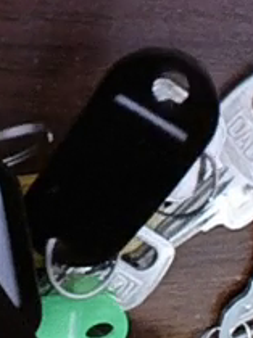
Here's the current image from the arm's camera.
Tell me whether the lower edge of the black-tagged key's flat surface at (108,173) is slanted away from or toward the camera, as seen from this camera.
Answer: away
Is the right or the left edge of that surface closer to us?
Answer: the left edge
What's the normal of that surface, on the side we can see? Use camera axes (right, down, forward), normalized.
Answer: [0.27, 0.40, -0.87]
